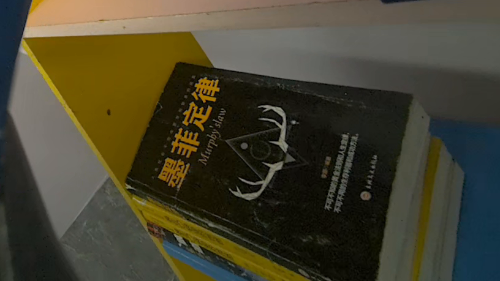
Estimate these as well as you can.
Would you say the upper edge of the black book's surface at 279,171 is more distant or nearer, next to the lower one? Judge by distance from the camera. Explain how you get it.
Normal (right, down, forward): [-0.43, -0.55, -0.72]
Result: more distant
